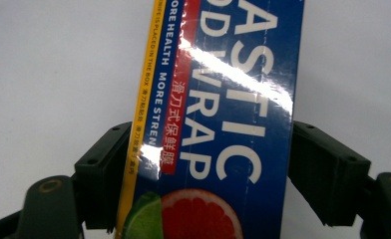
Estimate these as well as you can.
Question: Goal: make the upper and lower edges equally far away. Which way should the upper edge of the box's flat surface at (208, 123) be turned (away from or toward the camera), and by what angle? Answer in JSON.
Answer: {"turn": "toward", "degrees": 4}

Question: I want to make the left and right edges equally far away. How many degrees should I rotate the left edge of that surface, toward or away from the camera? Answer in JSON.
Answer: {"turn": "away", "degrees": 4}

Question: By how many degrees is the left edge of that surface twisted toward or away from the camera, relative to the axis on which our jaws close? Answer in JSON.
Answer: {"direction": "away", "degrees": 1}

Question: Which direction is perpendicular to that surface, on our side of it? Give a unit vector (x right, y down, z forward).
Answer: [0.01, -0.09, -1.00]

